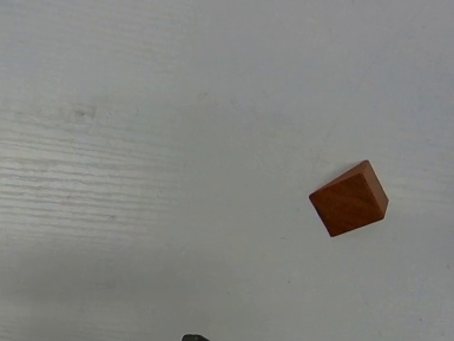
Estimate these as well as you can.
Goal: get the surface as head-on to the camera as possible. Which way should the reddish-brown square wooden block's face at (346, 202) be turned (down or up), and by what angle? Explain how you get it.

Normal (right, down, forward): [-0.31, 0.25, -0.92]
Result: turn it up by 18 degrees

